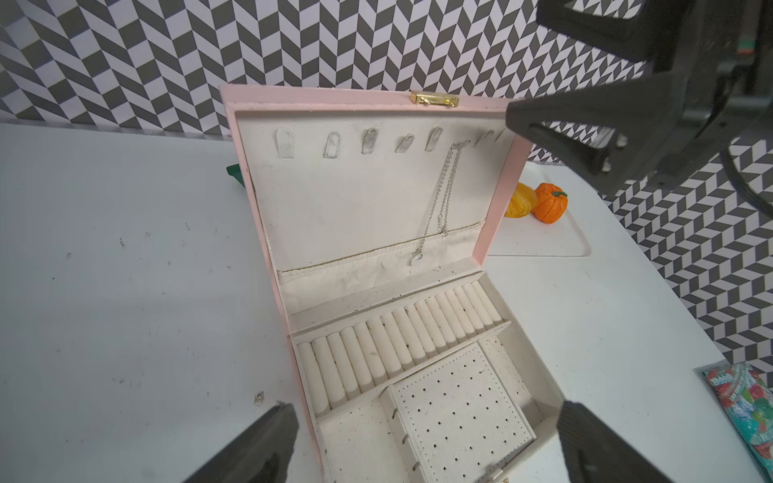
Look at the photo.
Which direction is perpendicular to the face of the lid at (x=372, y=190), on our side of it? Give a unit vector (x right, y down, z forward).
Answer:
x=0.38, y=0.66, z=-0.65
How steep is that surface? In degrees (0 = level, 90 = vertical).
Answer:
79°.
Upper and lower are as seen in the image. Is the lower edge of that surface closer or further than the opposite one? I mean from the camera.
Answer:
Further.
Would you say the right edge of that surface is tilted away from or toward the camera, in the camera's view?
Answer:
Away.
